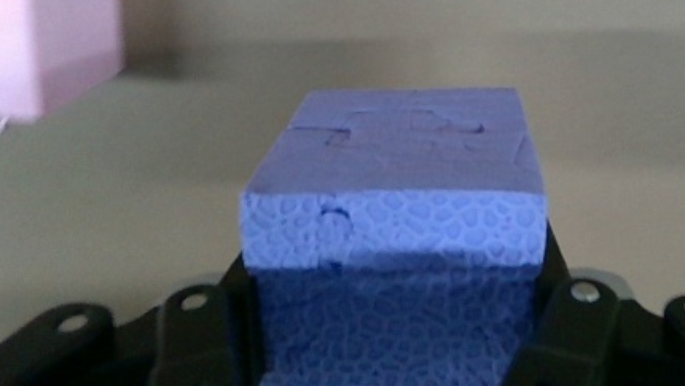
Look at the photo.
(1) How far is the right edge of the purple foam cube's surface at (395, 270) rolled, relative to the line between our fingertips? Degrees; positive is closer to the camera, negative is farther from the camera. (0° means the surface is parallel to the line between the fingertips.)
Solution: 0
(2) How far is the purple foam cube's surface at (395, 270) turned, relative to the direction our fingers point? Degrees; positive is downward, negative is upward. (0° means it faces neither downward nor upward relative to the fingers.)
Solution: 5
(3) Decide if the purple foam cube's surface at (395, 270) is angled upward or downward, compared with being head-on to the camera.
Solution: down
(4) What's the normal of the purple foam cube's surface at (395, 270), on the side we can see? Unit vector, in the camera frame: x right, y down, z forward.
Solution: [-0.14, 0.47, -0.87]
